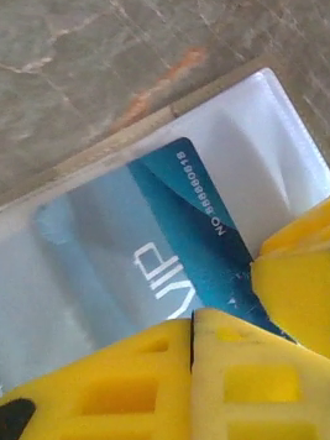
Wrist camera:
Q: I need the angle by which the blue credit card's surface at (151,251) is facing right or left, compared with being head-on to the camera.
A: 24 degrees right
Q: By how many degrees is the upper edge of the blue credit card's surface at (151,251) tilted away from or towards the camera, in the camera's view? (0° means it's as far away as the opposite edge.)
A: 5 degrees away
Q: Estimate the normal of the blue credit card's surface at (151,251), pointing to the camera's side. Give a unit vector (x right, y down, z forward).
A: x=0.43, y=-0.14, z=-0.89
